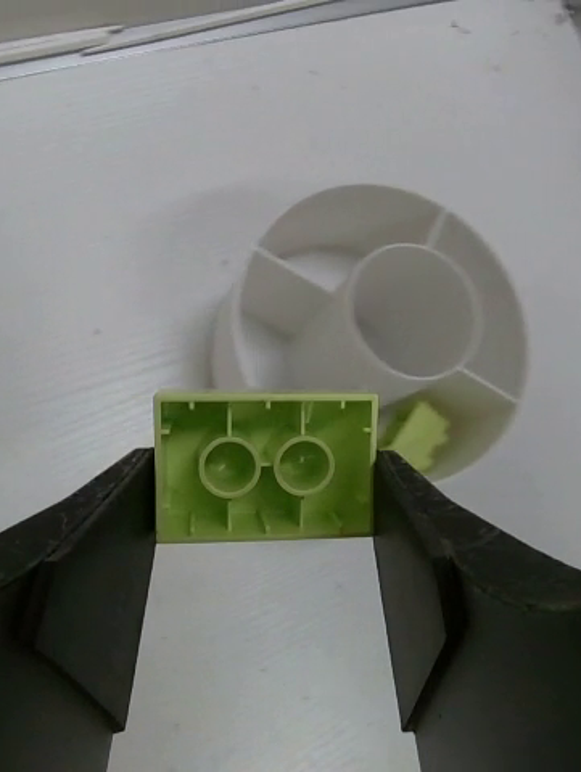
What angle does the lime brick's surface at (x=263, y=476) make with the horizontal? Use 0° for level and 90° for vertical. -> 13°.
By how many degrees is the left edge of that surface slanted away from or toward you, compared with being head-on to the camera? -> 5° toward.
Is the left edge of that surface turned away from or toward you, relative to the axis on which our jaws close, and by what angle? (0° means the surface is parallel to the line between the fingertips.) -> 7° toward.
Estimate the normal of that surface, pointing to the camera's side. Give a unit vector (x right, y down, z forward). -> x=0.12, y=-0.06, z=-0.99
